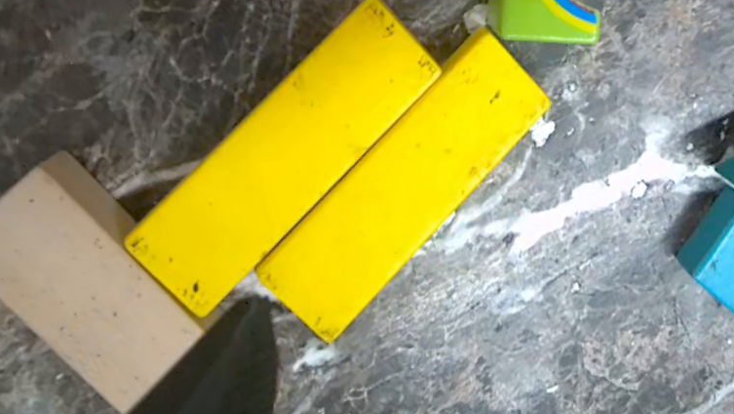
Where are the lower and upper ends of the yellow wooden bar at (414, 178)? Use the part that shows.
(292, 315) and (518, 61)
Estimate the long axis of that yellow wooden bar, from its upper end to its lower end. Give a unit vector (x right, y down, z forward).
[-0.67, 0.68, 0.30]
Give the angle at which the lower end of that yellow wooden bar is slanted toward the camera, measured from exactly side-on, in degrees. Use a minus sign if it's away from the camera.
-14
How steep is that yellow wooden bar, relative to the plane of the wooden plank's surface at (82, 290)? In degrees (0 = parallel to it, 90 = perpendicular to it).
0°
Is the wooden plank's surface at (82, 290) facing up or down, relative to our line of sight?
down
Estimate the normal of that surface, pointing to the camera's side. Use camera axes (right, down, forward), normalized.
[-0.04, 0.36, -0.93]
